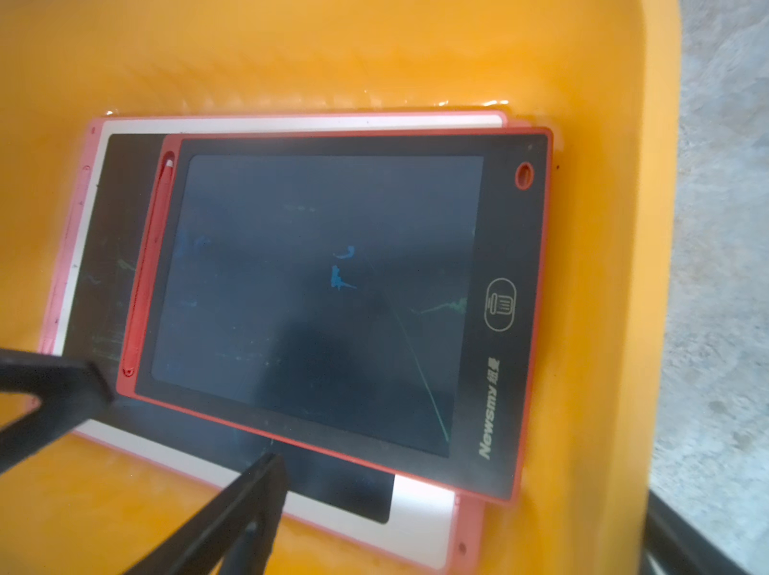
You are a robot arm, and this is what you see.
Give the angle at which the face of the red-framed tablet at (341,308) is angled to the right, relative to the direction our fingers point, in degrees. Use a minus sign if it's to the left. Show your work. Normal (right, down, forward): [-0.42, -0.04, -0.91]
Fingers: [0.17, -0.45, 0.88]
Result: -16
